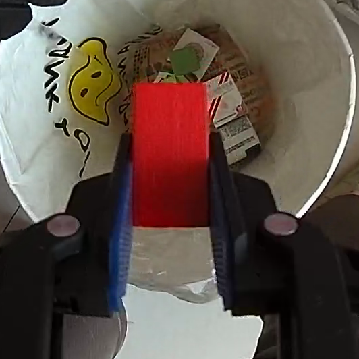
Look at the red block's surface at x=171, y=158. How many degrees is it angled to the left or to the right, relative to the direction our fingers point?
2° left

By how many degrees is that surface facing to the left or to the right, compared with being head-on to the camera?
1° left

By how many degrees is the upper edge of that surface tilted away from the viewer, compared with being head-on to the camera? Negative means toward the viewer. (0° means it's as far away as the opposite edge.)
0

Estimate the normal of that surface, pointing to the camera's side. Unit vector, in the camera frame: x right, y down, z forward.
(-0.01, 0.06, -1.00)

